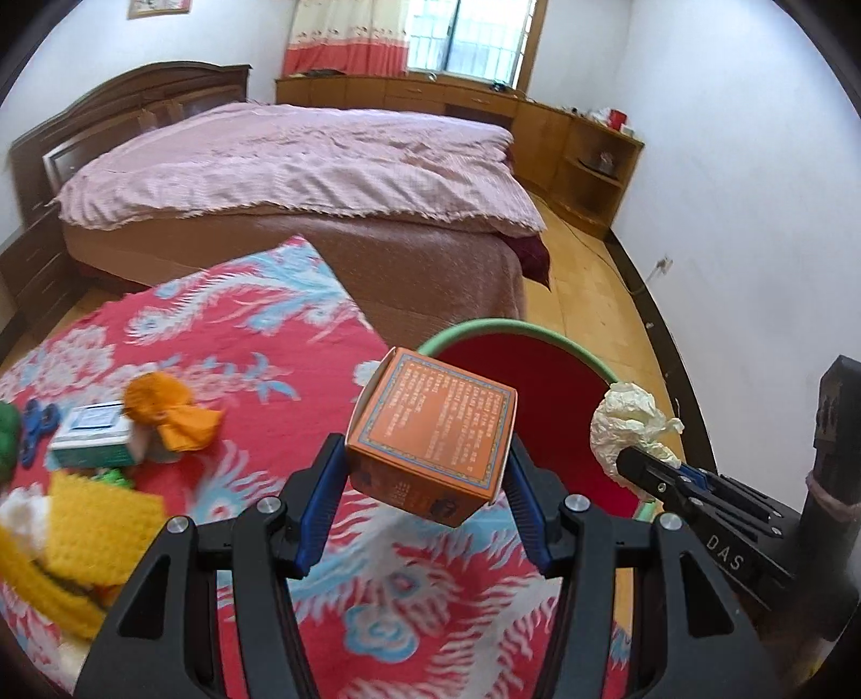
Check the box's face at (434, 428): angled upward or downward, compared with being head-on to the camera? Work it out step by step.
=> Normal (right, down, forward): [0.14, -0.62, -0.77]
Result: Up
